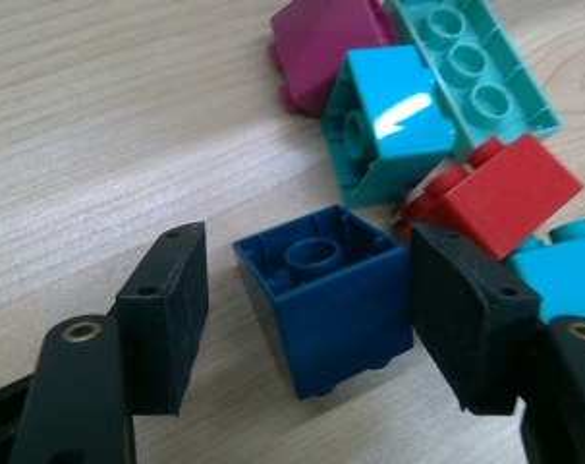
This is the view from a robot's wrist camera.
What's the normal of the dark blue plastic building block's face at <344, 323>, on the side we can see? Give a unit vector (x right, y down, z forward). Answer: [0.44, 0.32, -0.84]
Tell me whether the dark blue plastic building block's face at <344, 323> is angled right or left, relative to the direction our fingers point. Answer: right
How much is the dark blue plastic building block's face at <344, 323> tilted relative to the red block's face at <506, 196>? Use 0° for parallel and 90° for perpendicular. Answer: 41°
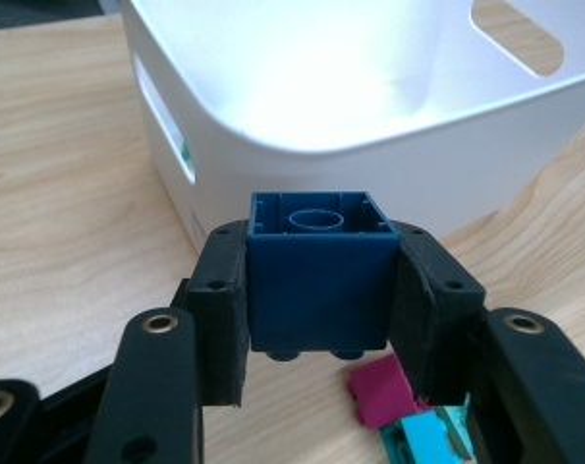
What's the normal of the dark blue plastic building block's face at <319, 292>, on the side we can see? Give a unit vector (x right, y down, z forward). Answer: [0.05, 0.31, -0.95]
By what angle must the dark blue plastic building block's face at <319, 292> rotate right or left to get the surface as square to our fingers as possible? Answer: 0°
